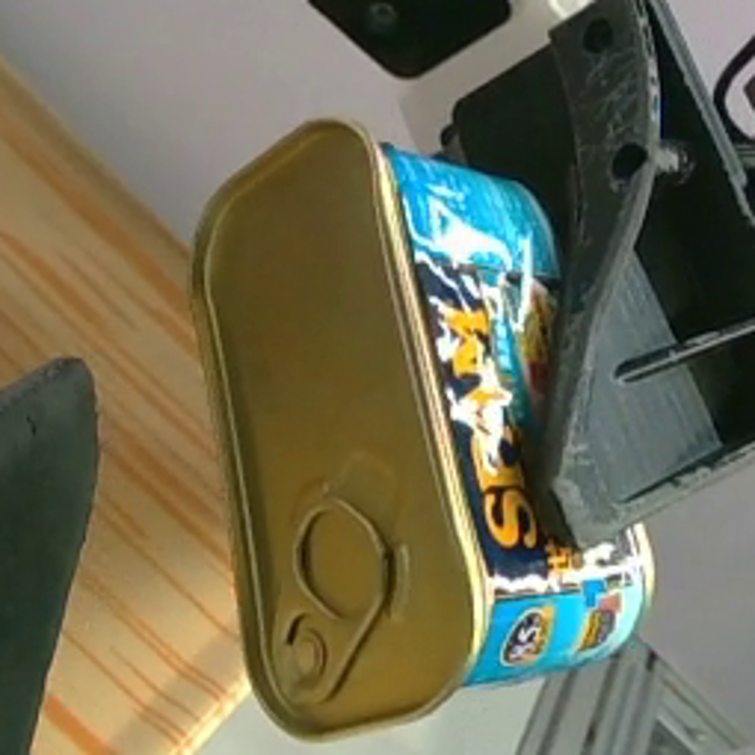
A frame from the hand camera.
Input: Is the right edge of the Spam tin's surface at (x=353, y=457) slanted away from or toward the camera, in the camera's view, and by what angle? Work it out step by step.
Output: Normal (right, down, forward): (-0.69, 0.03, -0.72)
Result: Toward by 45°.
